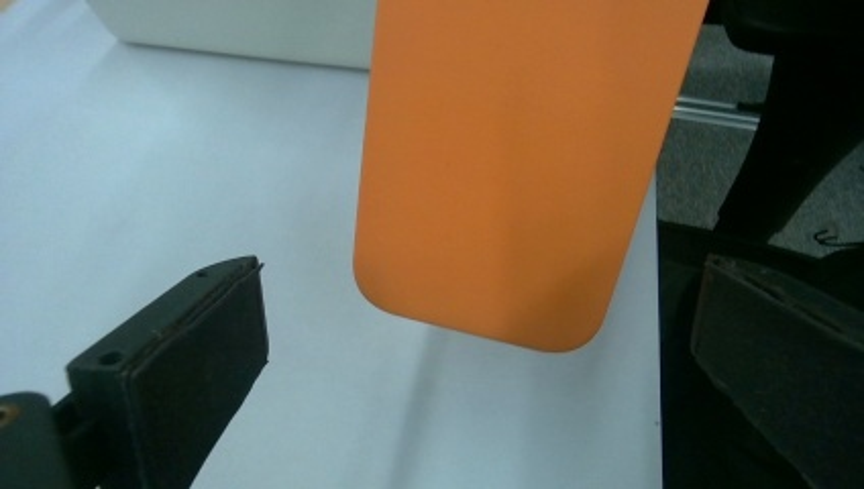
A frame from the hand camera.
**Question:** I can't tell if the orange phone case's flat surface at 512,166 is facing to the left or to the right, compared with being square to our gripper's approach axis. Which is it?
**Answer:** Left

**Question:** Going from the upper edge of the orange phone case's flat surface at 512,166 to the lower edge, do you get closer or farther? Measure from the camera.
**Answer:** Farther

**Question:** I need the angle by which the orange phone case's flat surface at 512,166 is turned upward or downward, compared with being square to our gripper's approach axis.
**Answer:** 4 degrees down

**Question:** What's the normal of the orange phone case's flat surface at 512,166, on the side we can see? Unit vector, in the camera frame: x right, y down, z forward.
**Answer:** x=-0.22, y=0.35, z=-0.91

